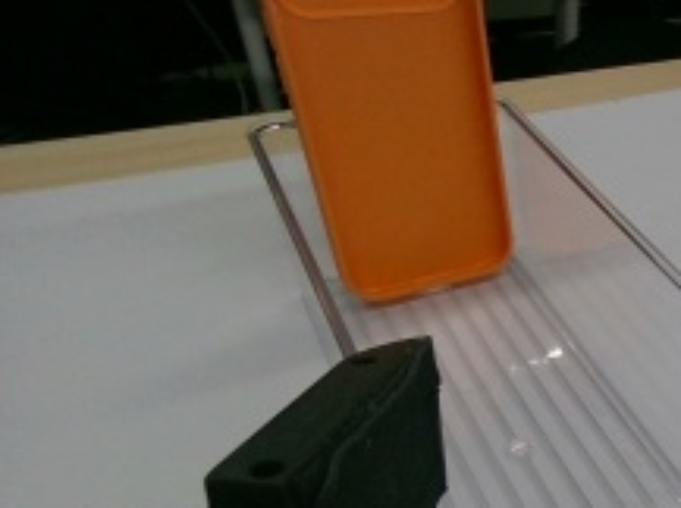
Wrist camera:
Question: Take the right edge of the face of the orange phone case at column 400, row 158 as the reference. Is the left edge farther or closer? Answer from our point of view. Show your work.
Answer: Normal (right, down, forward): x=0.14, y=0.25, z=-0.96
Result: Closer.

